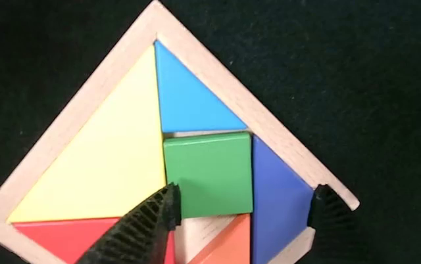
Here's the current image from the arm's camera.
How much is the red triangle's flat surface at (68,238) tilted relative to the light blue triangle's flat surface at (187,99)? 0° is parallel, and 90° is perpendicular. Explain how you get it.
Normal (right, down, forward): x=0.09, y=0.22, z=-0.97
Other normal: x=0.10, y=0.21, z=-0.97
Result: 1 degree
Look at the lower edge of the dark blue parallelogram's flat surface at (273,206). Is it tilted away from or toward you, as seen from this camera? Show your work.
Normal (right, down, forward): x=0.10, y=0.20, z=-0.97
Result: away
